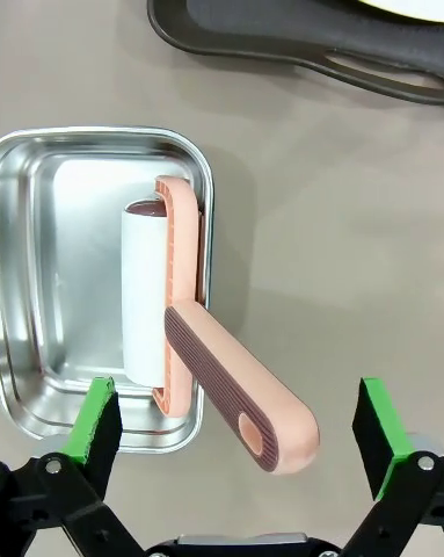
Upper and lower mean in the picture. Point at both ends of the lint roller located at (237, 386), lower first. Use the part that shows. (305, 467) and (173, 303)
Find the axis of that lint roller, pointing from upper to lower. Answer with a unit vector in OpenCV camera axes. (0.38, 0.32, -0.87)
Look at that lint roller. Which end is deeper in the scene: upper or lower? The upper end
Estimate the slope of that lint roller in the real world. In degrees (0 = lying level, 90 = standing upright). 68 degrees
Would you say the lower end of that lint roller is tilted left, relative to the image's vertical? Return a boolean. False
